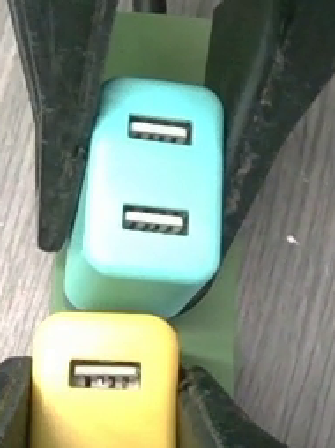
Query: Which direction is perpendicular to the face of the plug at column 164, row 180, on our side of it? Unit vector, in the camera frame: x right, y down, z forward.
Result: [0.21, -0.27, -0.94]
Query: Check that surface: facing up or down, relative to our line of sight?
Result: up
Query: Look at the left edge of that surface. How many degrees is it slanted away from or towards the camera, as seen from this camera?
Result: towards by 13°
